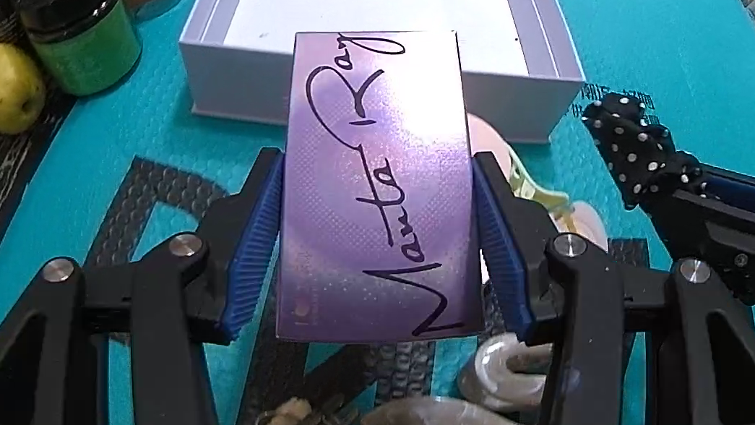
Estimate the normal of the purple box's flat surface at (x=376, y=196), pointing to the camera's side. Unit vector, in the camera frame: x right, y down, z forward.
x=0.04, y=-0.20, z=-0.98
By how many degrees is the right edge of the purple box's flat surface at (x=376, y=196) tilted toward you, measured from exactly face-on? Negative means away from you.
-2
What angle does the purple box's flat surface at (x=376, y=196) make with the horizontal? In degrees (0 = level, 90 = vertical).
12°
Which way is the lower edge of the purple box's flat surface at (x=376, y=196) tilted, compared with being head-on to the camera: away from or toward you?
toward me
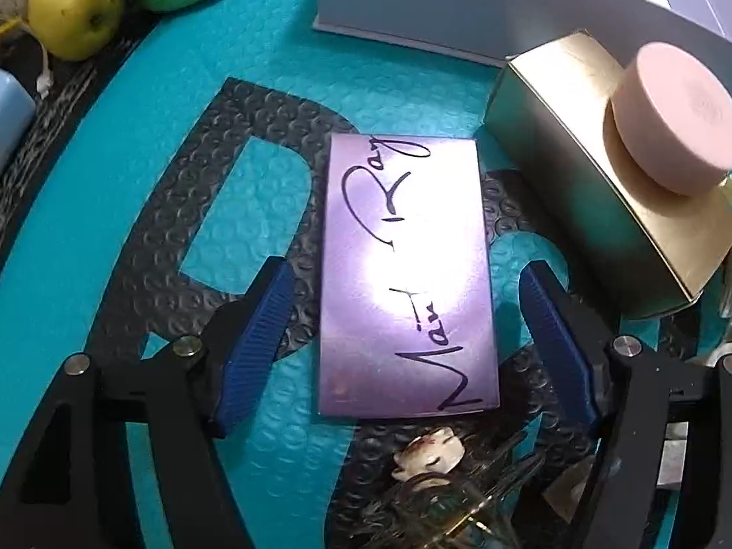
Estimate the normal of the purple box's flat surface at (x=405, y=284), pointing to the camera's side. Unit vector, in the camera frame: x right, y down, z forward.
x=0.02, y=-0.17, z=-0.99
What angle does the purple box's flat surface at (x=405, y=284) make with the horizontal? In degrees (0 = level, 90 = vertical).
4°
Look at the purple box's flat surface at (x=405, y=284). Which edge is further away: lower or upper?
the upper edge
